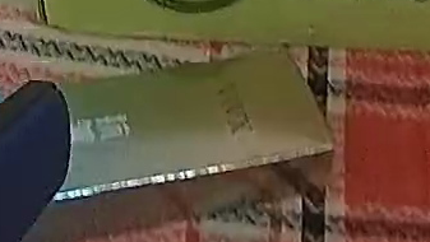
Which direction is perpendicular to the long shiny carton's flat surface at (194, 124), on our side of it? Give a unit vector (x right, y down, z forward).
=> [0.08, -0.62, -0.78]
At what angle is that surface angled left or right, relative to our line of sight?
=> 5° right.
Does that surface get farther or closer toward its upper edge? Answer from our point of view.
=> Farther.
